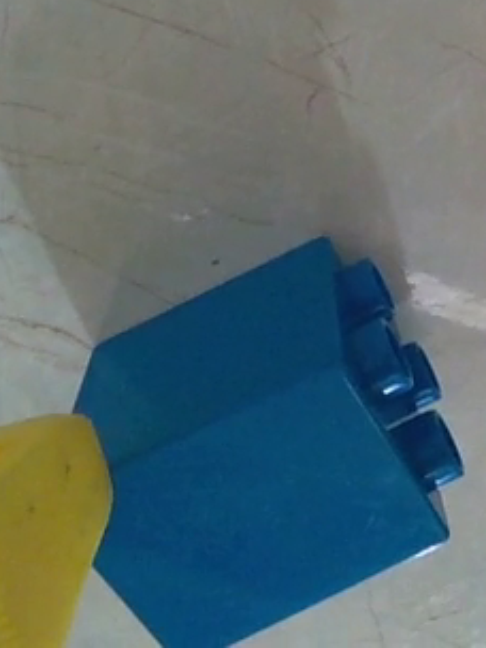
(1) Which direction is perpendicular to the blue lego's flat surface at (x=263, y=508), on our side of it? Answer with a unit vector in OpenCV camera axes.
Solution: x=-0.06, y=0.51, z=-0.86
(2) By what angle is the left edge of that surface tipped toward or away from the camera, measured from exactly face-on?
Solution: 2° away
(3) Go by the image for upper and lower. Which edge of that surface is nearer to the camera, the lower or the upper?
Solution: upper
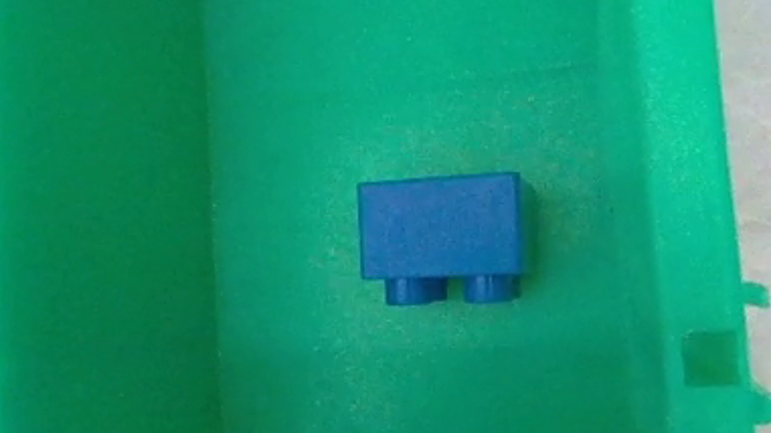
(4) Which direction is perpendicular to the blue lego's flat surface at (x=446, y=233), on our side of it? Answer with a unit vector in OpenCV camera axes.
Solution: x=-0.25, y=-0.06, z=-0.97
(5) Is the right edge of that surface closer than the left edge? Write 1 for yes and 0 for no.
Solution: 1
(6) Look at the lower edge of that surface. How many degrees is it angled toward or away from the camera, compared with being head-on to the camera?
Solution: 2° toward
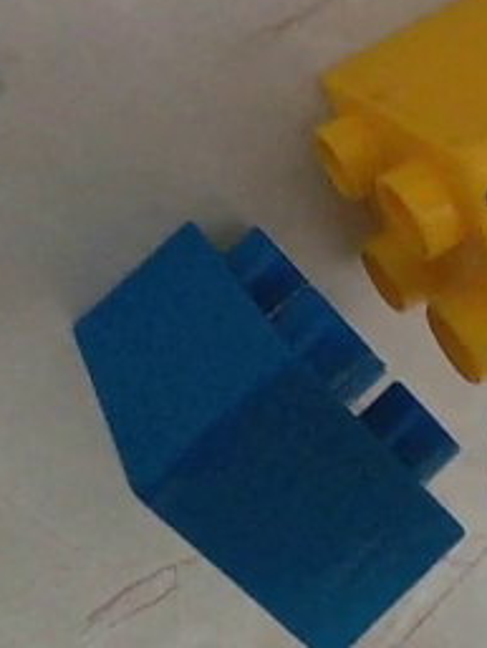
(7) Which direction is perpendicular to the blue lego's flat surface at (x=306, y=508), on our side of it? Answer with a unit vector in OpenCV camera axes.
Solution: x=0.32, y=0.44, z=-0.84
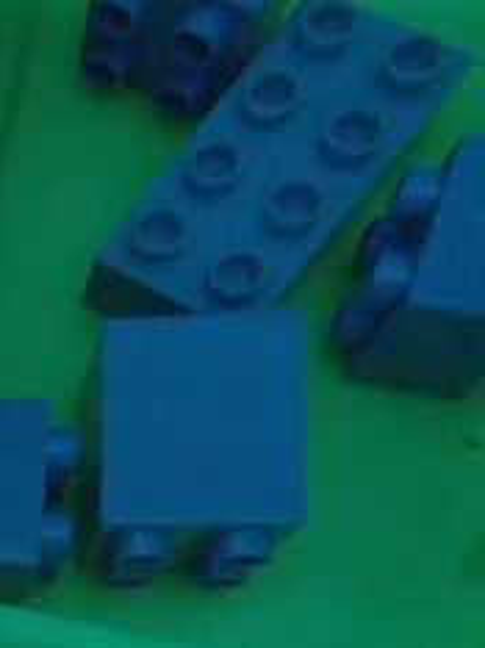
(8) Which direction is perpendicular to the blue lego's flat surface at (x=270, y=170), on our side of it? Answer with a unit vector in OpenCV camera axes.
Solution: x=0.19, y=-0.42, z=-0.89
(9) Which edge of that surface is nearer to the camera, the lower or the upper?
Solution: lower
